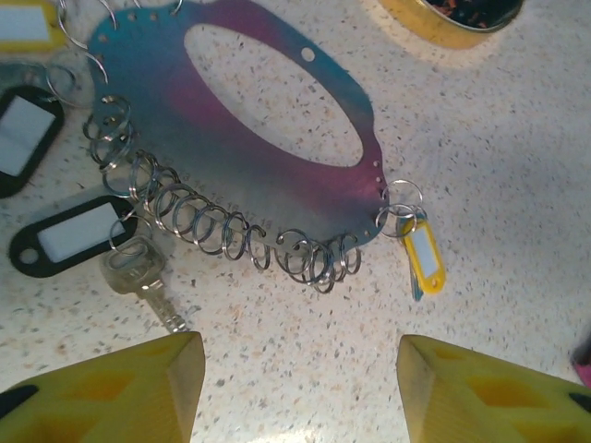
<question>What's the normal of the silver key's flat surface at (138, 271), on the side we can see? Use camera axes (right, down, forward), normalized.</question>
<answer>(0.35, -0.14, -0.93)</answer>
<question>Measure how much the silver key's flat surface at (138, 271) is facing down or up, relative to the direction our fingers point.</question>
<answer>36 deg up</answer>
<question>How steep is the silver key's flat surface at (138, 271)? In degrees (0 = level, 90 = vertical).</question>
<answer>4 deg</answer>
